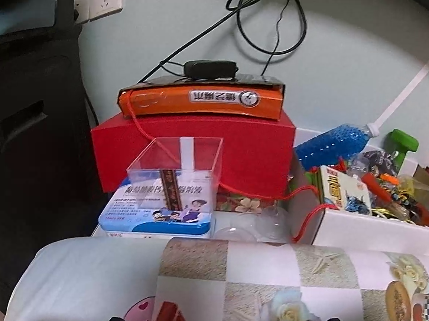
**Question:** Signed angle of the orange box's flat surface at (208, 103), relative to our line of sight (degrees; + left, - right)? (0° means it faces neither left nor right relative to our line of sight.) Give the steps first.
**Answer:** Normal (right, down, forward): x=-0.12, y=0.49, z=-0.87
Result: 9

